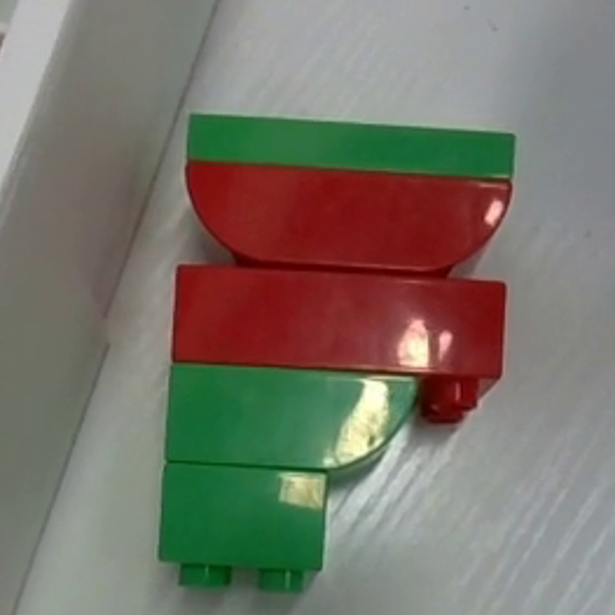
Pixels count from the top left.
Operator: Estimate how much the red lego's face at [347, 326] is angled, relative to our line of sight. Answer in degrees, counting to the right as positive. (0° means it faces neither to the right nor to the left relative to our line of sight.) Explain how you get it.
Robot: Normal (right, down, forward): x=0.01, y=-0.28, z=-0.96
Result: 3
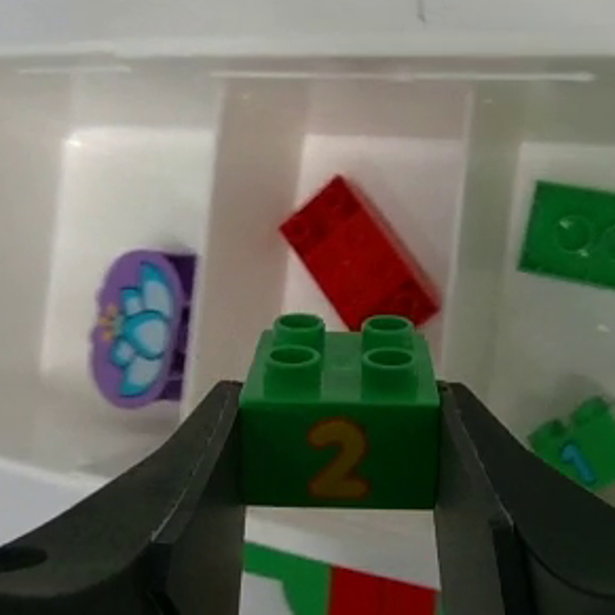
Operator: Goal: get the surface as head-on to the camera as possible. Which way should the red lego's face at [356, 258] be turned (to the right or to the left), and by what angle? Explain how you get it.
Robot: Normal (right, down, forward): x=-0.42, y=-0.04, z=-0.91
Result: Turn it 22 degrees right.
